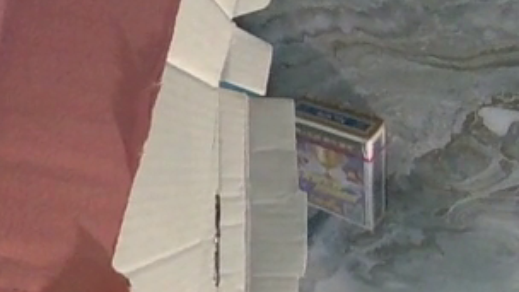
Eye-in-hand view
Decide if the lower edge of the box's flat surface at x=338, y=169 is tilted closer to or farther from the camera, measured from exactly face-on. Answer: farther
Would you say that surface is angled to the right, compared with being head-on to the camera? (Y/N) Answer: N
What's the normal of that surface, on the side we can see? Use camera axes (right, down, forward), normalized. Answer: [-0.56, 0.63, -0.54]
